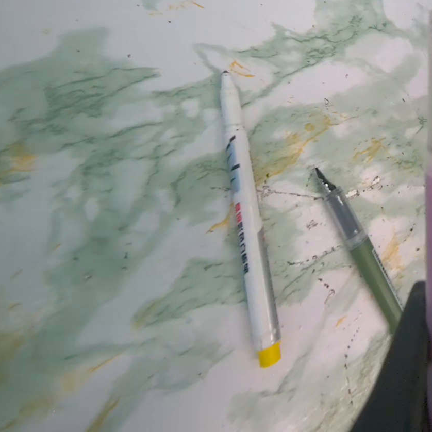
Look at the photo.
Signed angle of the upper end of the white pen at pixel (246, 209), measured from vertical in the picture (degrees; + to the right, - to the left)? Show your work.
Ends: upper (225, 70); lower (270, 365)
Result: -9
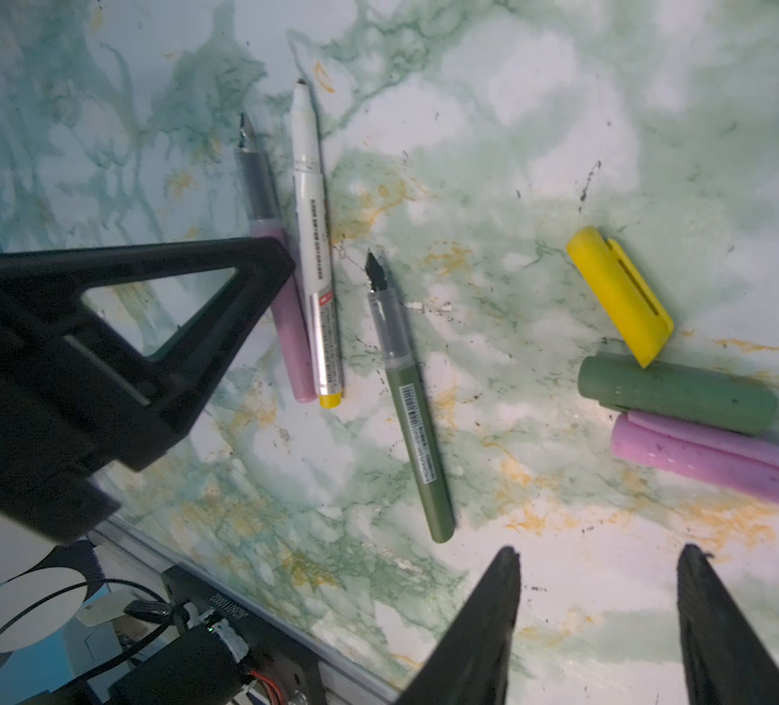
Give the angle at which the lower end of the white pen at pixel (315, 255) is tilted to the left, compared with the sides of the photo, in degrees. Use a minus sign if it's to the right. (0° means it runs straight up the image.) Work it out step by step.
Ends: lower (330, 408); upper (297, 78)
Result: -6
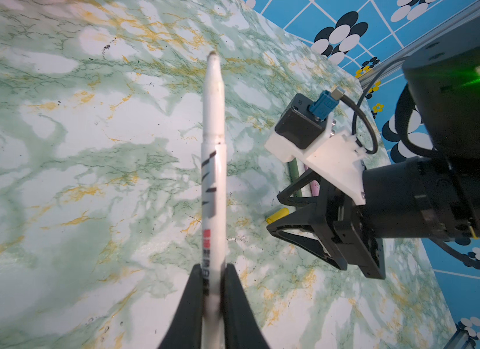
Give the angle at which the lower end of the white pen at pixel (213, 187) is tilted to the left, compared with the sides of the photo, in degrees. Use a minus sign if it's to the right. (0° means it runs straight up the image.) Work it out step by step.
Ends: lower (212, 348); upper (215, 51)
Result: 0
